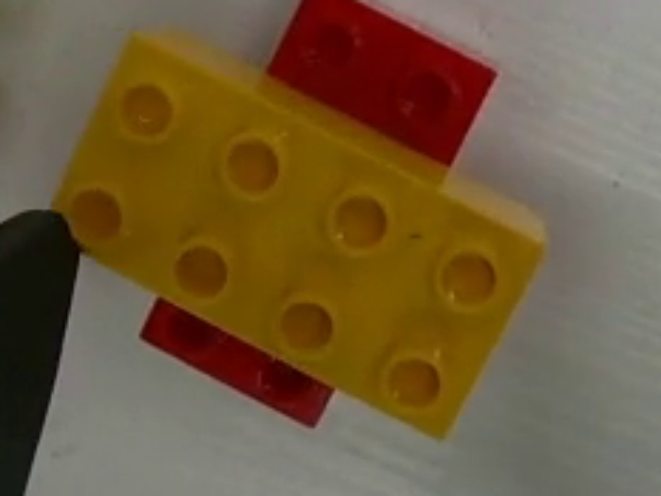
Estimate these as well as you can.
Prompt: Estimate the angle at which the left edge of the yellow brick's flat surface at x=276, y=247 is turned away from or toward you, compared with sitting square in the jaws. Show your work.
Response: Normal (right, down, forward): (-0.15, 0.24, -0.96)
Line between the fingertips: (1.00, -0.01, -0.09)
Result: 4° away from me

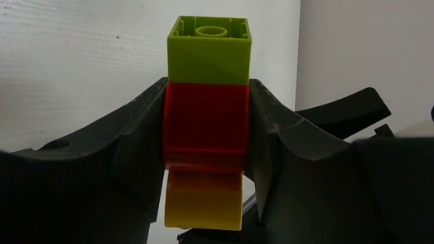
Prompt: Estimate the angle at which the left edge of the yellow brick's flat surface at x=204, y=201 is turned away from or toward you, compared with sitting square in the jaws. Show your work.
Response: Normal (right, down, forward): (0.05, 0.08, -1.00)
Line between the fingertips: (1.00, 0.00, -0.04)
Result: 5° toward me

